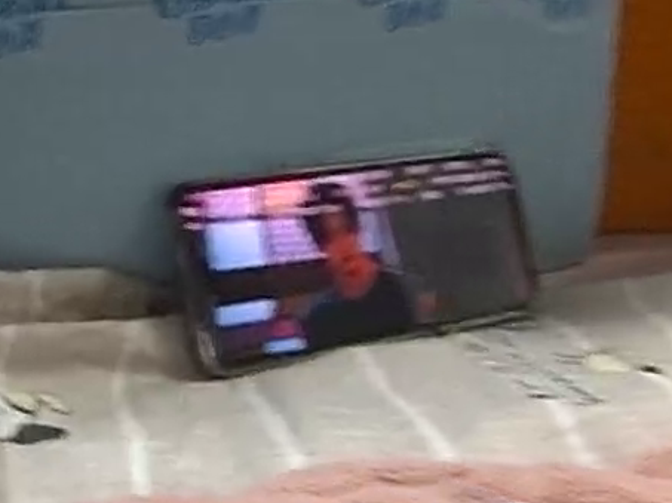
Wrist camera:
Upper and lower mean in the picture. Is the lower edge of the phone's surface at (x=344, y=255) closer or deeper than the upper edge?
Closer.

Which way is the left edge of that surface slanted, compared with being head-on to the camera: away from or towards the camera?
Towards the camera.

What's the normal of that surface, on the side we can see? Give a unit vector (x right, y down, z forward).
x=0.45, y=-0.24, z=-0.86

